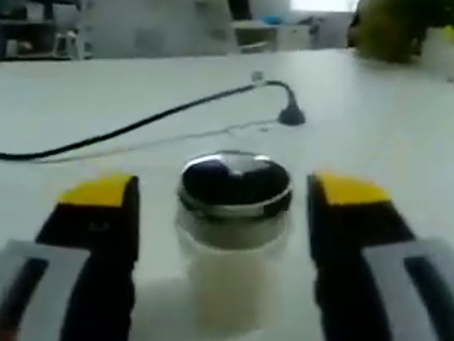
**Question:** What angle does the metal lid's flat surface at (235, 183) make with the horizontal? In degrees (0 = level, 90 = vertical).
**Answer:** 6 degrees

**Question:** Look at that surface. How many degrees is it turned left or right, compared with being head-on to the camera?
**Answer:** right by 4 degrees

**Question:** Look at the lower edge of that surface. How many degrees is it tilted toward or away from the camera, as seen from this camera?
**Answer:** toward the camera by 51 degrees

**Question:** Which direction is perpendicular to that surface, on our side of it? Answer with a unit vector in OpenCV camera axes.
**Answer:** [0.04, -0.81, -0.59]

